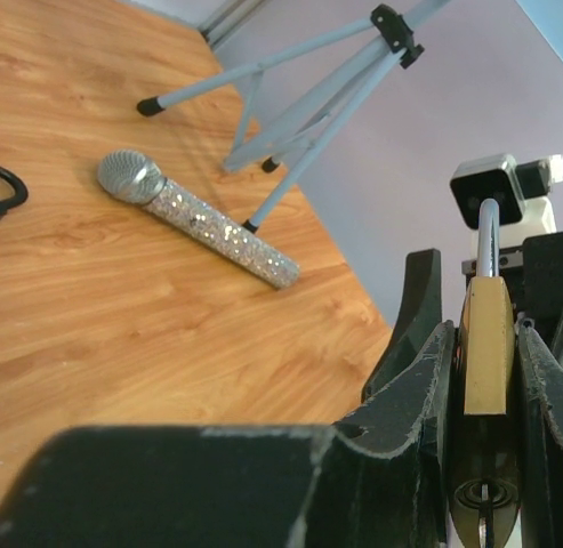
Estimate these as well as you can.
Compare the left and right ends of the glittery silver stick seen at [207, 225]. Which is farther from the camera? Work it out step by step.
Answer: Ends: right [294, 281]; left [103, 159]
Axis, left to right (right, down, forward): [0.71, 0.49, 0.50]
Result: right
